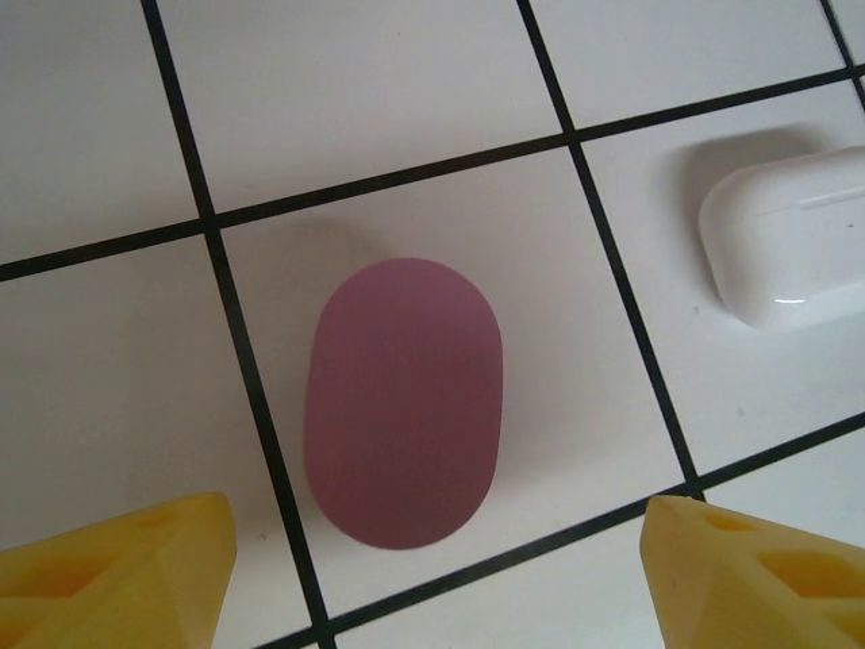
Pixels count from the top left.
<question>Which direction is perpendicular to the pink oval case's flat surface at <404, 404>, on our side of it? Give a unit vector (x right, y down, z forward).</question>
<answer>x=0.17, y=-0.19, z=-0.97</answer>
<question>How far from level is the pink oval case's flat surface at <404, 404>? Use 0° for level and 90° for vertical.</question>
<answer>2°</answer>
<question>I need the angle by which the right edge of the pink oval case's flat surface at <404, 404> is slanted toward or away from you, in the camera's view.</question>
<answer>7° away</answer>
